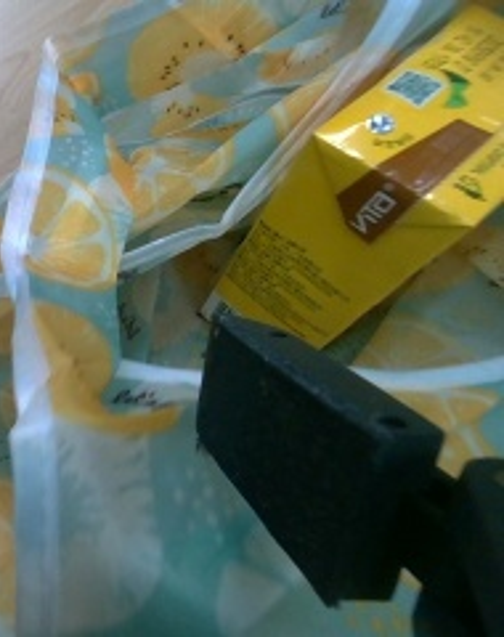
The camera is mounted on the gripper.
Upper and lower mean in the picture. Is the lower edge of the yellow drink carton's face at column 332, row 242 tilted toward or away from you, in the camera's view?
Away from me
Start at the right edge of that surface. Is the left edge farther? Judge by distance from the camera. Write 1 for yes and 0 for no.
1
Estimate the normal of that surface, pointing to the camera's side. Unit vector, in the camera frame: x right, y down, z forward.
(-0.58, 0.61, -0.54)
